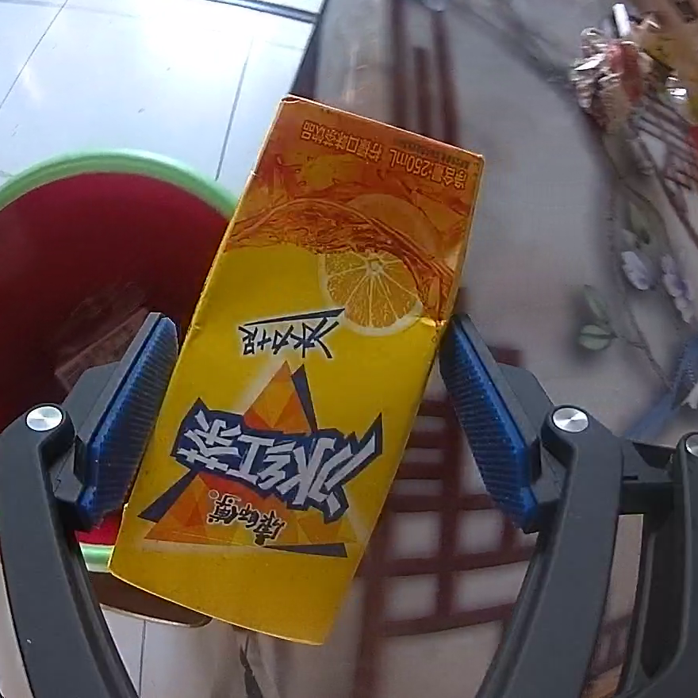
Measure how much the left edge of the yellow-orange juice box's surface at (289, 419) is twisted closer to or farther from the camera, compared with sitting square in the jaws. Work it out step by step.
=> Normal (right, down, forward): [0.10, -0.10, -0.99]
Line between the fingertips: [1.00, -0.01, 0.09]
Result: 1° closer
